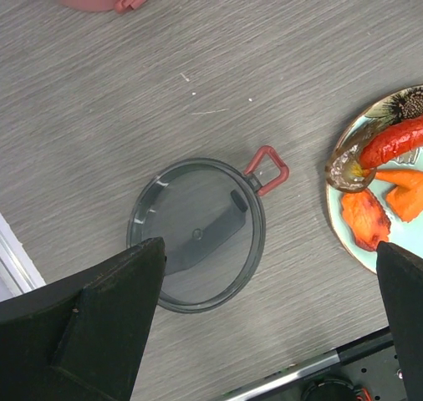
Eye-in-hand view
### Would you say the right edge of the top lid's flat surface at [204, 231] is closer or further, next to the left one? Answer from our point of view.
closer

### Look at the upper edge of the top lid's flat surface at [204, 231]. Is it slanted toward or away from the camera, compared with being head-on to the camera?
toward the camera

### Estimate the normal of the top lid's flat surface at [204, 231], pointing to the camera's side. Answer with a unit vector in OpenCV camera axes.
x=-0.16, y=0.22, z=-0.96

